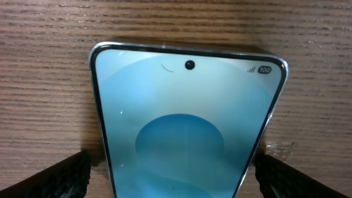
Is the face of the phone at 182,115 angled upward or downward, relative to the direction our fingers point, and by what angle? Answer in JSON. {"direction": "down", "degrees": 3}
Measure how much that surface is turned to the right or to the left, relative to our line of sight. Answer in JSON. {"direction": "right", "degrees": 2}
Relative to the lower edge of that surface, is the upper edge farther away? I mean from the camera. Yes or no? no
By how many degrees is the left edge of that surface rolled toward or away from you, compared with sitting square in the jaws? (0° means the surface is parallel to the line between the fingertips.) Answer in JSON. {"direction": "none", "degrees": 0}
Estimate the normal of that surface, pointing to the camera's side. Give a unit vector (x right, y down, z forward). x=-0.01, y=0.49, z=-0.87
